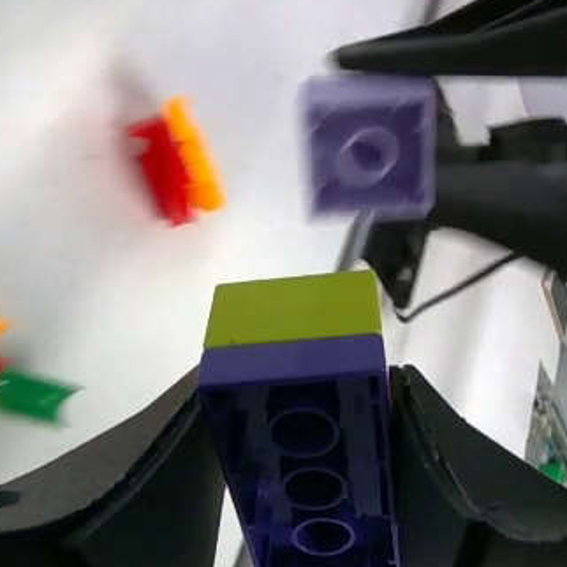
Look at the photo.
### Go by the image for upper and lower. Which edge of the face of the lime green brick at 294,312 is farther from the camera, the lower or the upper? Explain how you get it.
Normal (right, down, forward): [-0.18, -0.78, -0.60]
Result: the upper edge

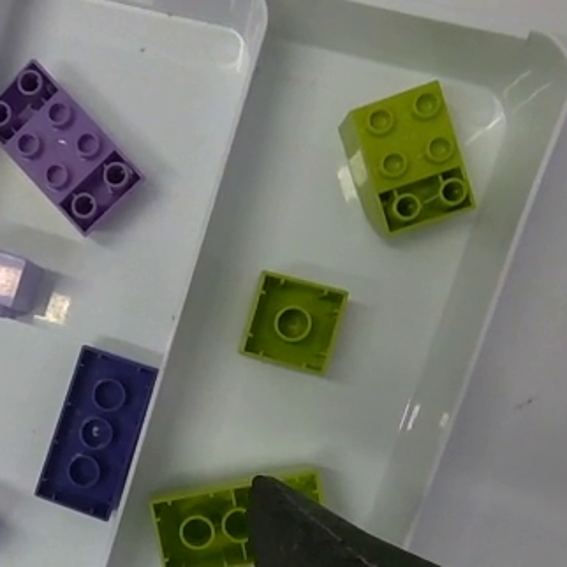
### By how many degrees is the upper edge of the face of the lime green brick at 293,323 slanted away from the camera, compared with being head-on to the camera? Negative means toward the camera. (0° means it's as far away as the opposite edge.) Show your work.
Normal (right, down, forward): [0.01, -0.12, -0.99]
Result: 4

